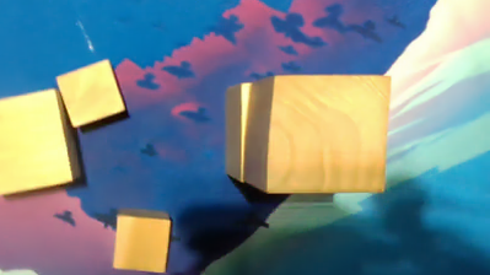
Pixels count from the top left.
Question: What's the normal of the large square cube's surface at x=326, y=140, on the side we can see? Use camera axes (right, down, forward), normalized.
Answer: (0.21, 0.06, -0.98)

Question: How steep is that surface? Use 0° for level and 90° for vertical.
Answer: 1 degree

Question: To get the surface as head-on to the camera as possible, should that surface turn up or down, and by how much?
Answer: turn it up by 4 degrees

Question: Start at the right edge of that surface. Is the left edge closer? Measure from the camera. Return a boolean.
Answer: true

